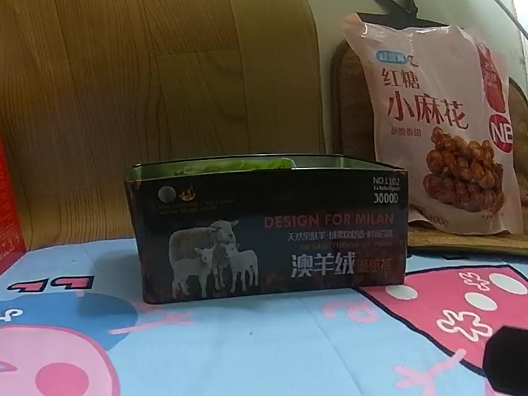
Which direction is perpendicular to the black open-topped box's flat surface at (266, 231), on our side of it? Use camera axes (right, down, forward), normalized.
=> x=0.27, y=0.16, z=-0.95
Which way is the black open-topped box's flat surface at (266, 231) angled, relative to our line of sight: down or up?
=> Down
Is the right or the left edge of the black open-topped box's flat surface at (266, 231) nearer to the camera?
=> Left
